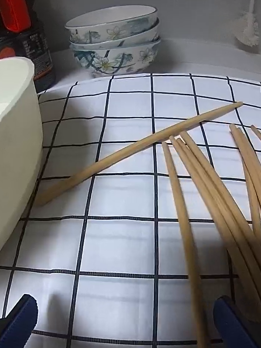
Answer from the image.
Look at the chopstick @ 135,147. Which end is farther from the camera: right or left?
Right.
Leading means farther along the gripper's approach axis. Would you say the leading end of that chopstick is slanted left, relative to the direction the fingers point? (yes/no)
No.
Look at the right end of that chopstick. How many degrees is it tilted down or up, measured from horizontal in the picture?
26° up.
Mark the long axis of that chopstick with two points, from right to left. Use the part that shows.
242,103 and 33,204
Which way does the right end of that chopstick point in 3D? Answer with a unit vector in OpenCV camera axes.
[0.83, -0.46, 0.31]
